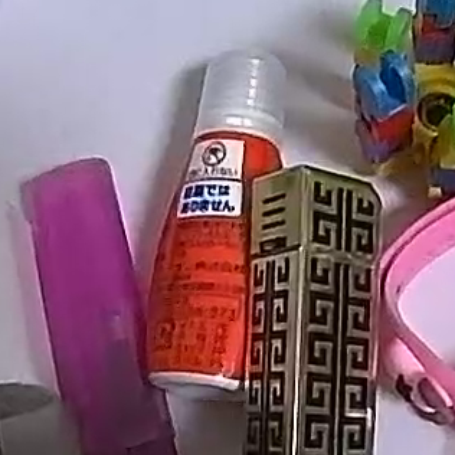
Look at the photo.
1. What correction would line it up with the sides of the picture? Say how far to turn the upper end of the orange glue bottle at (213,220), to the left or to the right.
Turn it 12° left
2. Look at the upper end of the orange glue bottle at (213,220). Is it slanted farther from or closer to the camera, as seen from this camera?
Farther
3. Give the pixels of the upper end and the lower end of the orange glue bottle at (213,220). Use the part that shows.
(251,53) and (178,388)
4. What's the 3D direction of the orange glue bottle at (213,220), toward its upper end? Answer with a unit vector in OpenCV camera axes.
x=0.19, y=-0.91, z=0.37
